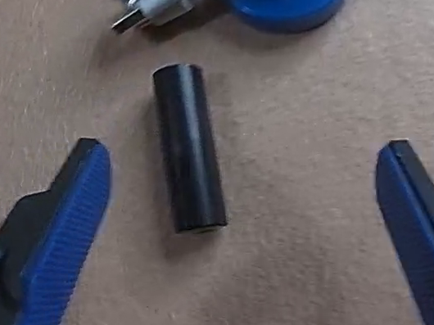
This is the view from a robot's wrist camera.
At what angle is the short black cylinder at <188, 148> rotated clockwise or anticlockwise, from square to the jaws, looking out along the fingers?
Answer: anticlockwise by 11°
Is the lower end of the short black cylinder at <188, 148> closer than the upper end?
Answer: yes
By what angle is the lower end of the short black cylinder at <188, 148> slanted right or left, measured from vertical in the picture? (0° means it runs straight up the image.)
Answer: right by 7°
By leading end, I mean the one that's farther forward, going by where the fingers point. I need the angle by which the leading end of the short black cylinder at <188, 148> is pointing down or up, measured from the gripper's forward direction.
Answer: up by 51°
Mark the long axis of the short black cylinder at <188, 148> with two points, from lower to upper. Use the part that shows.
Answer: <199, 231> and <178, 64>
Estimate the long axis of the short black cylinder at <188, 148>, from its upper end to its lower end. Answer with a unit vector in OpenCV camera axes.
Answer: [0.13, 0.98, -0.15]
